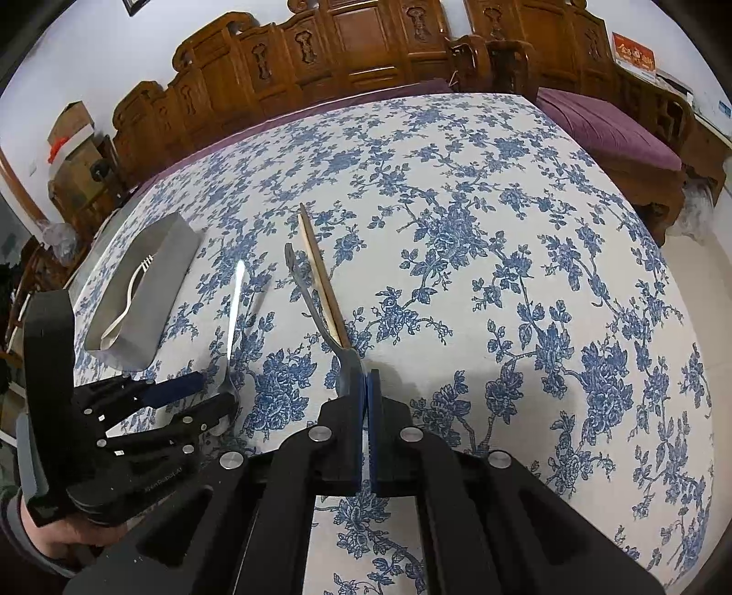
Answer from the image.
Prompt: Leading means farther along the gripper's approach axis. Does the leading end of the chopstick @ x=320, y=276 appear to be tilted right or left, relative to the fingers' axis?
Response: Left.

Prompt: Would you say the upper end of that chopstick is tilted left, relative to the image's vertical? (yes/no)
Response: Yes.

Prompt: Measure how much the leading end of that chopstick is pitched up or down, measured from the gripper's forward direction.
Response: 38° up.

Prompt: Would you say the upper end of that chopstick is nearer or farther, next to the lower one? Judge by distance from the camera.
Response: Farther.

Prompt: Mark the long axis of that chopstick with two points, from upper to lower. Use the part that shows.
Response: x=299, y=203 and x=344, y=349

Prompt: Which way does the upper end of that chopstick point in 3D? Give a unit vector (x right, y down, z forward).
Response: (-0.32, -0.73, 0.60)

